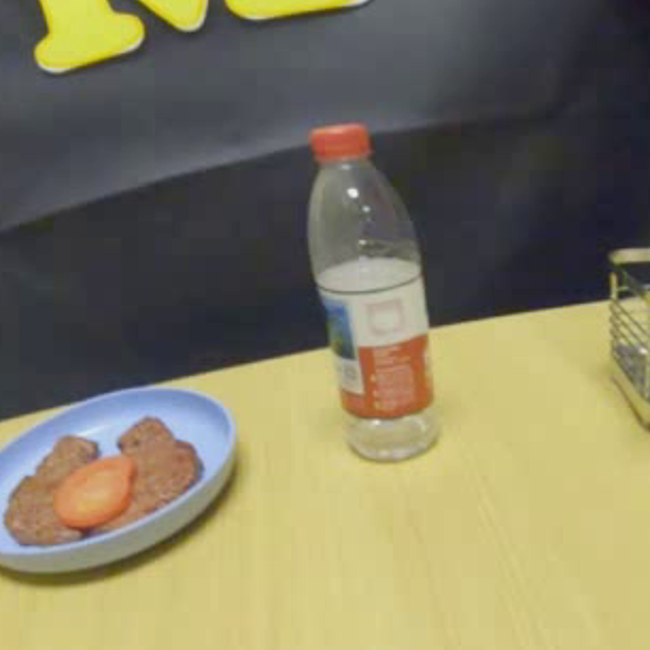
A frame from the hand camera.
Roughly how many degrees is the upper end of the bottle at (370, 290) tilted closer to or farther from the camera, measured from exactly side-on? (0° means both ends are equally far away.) Closer by 13 deg
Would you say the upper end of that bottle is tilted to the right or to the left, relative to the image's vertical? Left
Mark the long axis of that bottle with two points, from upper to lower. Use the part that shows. (336, 126) and (392, 458)
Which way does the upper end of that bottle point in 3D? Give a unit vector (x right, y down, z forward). (-0.14, -0.95, -0.26)
